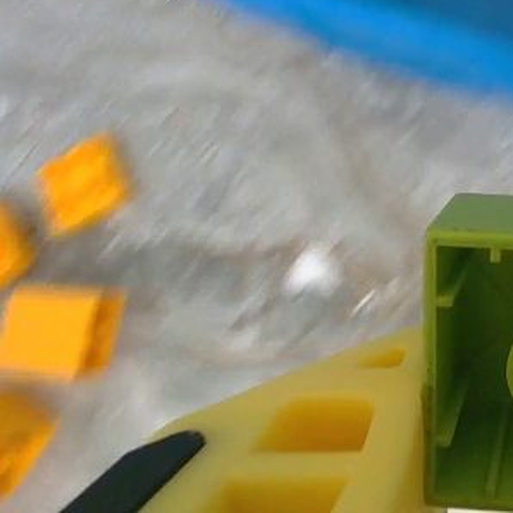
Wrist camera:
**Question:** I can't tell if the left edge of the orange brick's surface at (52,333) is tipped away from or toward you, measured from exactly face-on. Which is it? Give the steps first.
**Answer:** Normal (right, down, forward): [-0.51, -0.08, -0.86]
Result: Away

